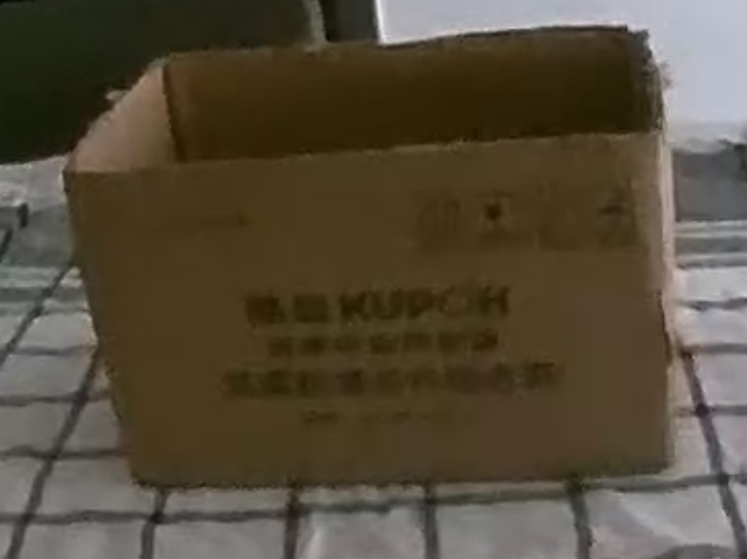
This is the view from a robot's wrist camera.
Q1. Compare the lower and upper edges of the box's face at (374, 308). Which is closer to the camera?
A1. The upper edge

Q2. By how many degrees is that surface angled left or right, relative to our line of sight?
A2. 9° left

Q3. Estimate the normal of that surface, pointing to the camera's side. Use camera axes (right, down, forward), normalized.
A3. [-0.13, 0.47, -0.87]

